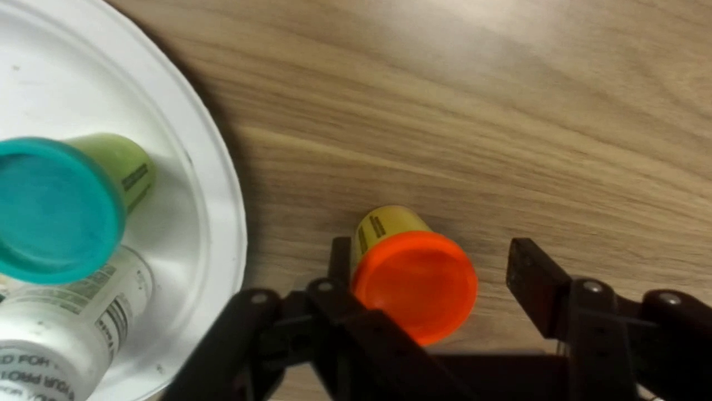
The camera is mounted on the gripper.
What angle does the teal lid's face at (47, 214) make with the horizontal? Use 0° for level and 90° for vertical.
2 degrees
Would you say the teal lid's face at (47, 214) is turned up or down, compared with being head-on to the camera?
down
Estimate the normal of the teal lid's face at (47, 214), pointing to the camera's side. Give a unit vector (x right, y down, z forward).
(0.07, 0.35, -0.93)
